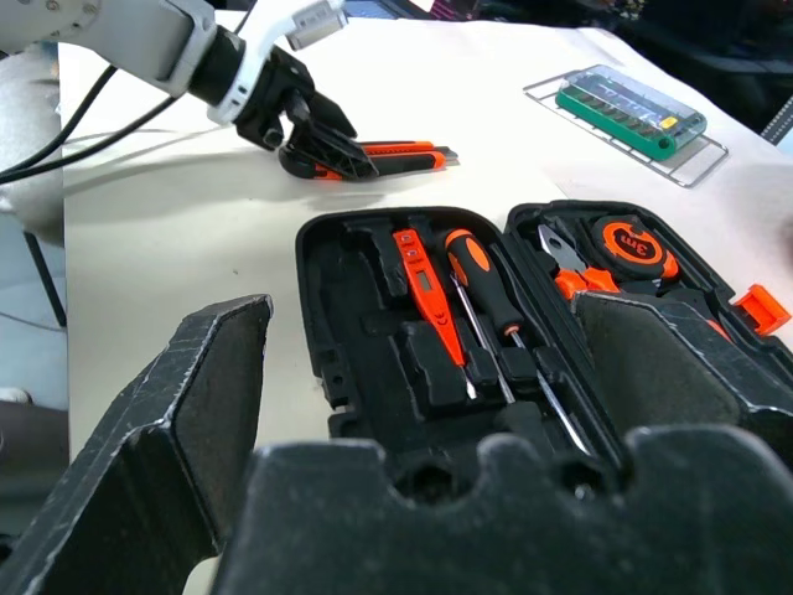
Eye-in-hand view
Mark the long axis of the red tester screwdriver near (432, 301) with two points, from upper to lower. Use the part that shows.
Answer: (400, 230) and (465, 374)
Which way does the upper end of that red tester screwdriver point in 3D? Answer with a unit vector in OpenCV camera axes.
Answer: [-0.29, -0.74, 0.60]
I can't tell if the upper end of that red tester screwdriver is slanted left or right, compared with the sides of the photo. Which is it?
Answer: Left
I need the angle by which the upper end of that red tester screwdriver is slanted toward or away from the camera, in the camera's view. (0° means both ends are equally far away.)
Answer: Away by 36°
